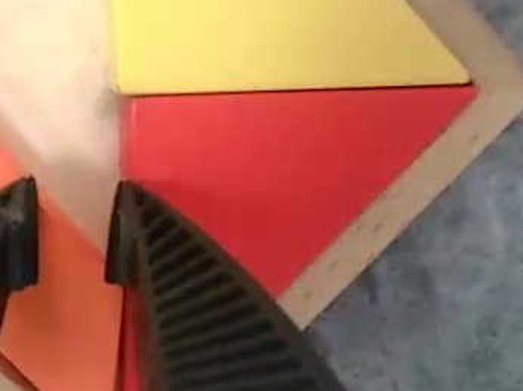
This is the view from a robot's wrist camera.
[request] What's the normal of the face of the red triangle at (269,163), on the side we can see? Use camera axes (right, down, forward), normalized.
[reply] (0.35, 0.28, -0.89)
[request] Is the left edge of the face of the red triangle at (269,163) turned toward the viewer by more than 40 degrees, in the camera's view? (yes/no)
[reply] No.
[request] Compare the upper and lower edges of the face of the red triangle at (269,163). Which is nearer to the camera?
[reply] Upper.
